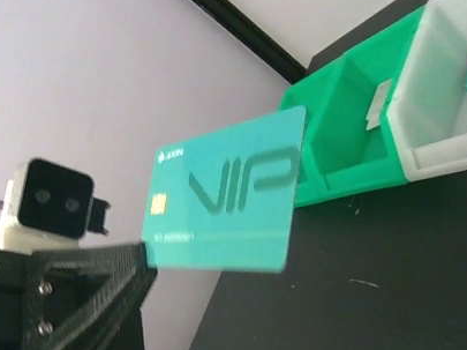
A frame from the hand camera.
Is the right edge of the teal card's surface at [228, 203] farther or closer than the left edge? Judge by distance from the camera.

Closer

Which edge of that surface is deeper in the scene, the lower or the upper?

The upper edge

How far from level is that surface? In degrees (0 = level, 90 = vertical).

22°

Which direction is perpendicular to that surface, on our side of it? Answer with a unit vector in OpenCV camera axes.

(-0.70, -0.31, -0.64)

